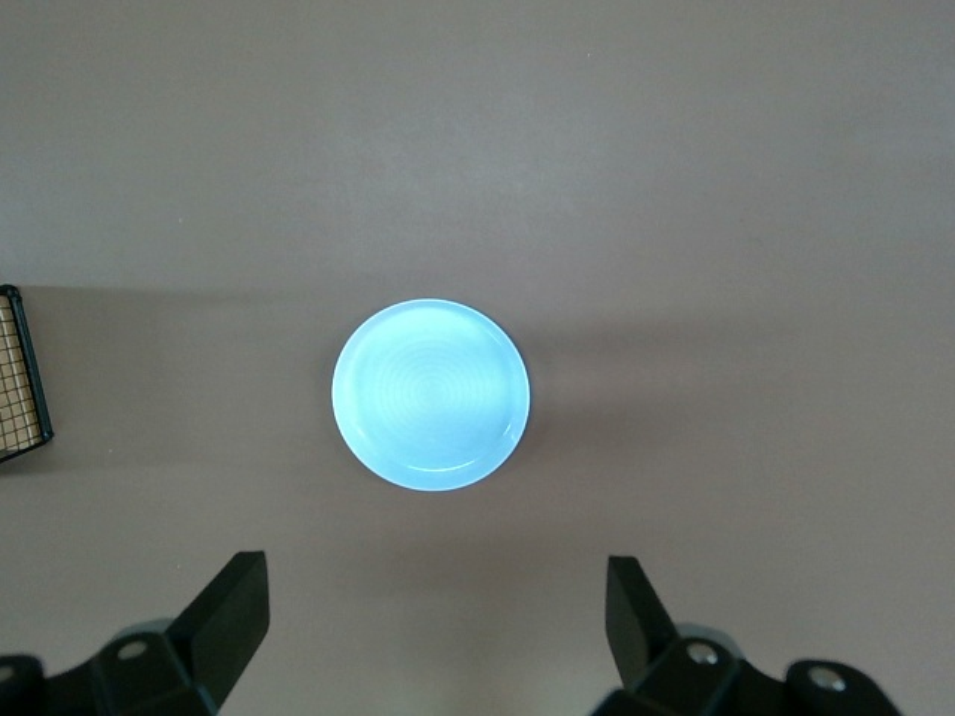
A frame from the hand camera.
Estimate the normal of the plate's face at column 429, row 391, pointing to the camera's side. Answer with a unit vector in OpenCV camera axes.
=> x=-0.04, y=0.17, z=-0.98
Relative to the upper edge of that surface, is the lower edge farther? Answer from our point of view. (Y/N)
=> Y
